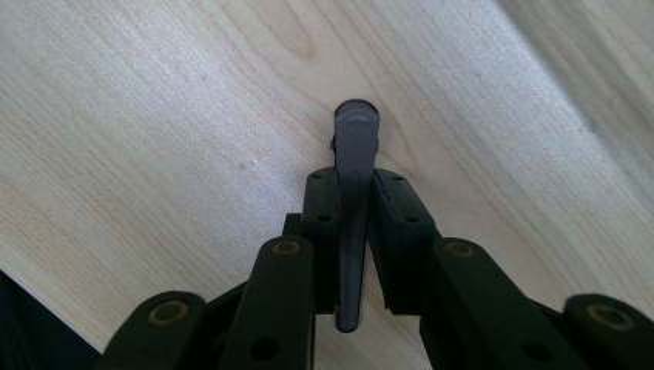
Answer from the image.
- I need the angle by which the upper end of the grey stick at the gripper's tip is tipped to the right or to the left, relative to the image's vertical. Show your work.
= Ends: upper x=355, y=99; lower x=350, y=332
Result: To the right by 1 degree.
